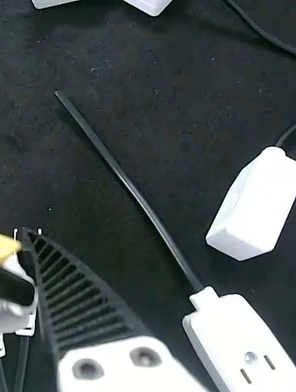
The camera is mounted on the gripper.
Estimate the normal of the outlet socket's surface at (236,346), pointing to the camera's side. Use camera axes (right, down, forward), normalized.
x=0.06, y=-0.42, z=-0.91
